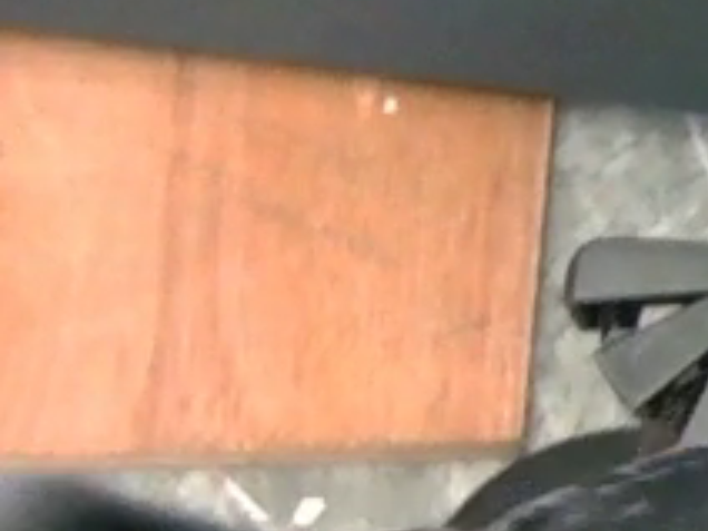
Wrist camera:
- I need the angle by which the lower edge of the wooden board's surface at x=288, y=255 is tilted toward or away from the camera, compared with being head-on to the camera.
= Toward the camera by 26 degrees.
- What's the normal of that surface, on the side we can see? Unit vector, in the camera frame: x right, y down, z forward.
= [-0.01, -0.44, -0.90]
